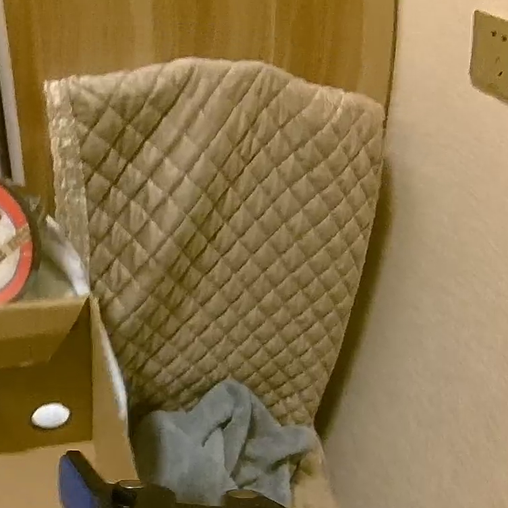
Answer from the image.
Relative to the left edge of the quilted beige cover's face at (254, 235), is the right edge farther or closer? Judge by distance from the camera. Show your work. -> Normal (right, down, forward): [0.39, 0.41, -0.82]
Result: farther
